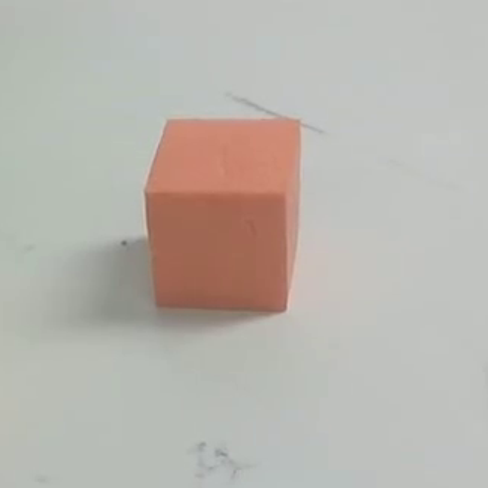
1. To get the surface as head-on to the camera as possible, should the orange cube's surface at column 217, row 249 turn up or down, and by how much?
Turn it 39 deg up
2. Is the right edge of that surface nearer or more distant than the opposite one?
Nearer
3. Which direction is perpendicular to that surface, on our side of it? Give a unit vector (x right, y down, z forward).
[-0.13, 0.62, -0.78]
